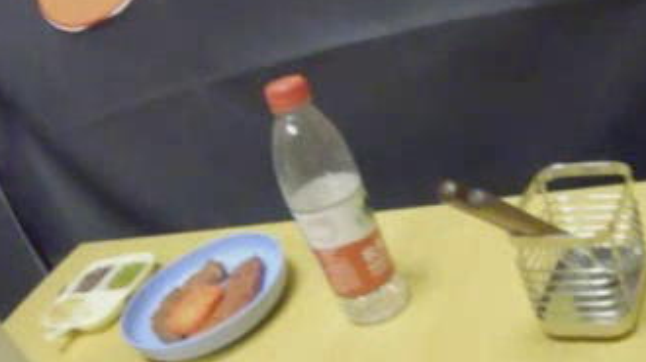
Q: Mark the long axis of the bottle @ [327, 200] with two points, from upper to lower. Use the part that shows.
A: [285, 76] and [382, 321]
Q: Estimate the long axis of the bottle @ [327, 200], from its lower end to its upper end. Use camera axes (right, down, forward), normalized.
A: (-0.32, -0.91, -0.26)
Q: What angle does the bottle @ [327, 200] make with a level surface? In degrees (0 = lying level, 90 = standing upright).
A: 86°
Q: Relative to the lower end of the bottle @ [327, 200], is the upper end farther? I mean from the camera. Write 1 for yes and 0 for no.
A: 0
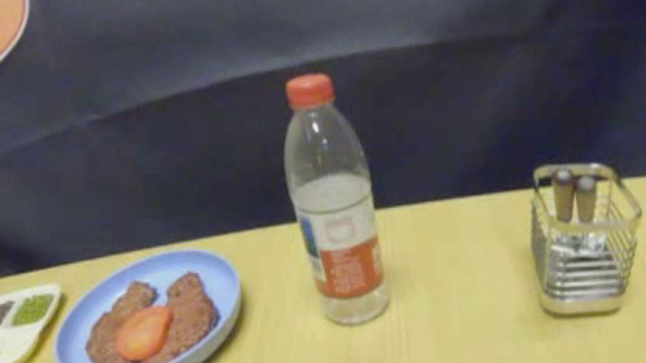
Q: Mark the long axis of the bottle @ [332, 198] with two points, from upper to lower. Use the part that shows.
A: [309, 74] and [354, 323]
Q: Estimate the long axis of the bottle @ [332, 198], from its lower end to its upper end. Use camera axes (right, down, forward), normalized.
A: (-0.15, -0.94, -0.29)
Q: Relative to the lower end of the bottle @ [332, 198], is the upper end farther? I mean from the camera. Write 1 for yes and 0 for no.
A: 0
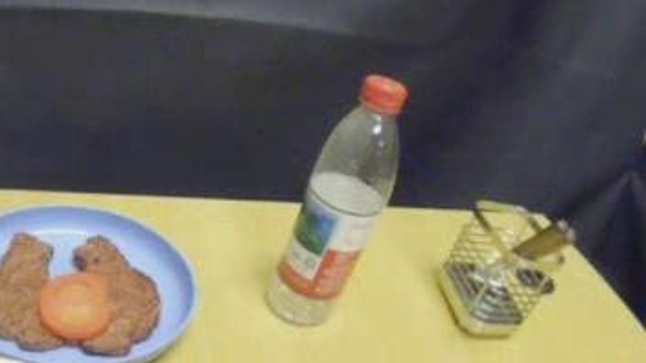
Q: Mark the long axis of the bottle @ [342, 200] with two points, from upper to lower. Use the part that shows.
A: [383, 76] and [287, 322]
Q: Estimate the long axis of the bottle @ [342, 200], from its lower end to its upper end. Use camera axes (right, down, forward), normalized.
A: (0.31, -0.90, -0.31)
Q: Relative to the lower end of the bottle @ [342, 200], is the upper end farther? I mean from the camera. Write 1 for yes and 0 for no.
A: 0
